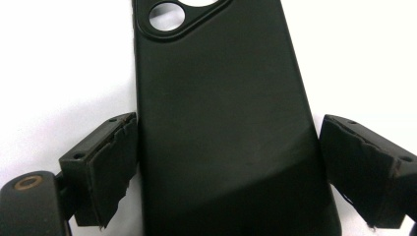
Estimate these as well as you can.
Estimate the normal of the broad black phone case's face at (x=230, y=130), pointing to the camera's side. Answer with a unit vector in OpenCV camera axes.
(-0.02, -0.21, -0.98)
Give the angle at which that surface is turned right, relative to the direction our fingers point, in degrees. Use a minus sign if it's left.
-1
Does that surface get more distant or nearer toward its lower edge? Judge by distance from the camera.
nearer
